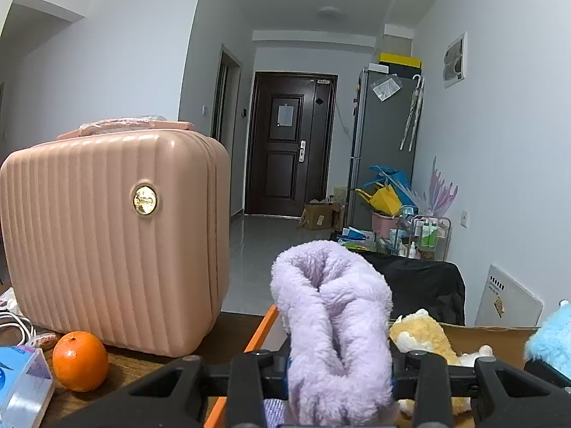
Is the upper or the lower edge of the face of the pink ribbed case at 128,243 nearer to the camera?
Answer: Upper
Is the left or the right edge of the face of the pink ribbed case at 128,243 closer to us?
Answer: Right
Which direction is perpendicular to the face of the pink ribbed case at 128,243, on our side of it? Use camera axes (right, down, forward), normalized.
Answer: (-0.08, 0.18, -0.98)
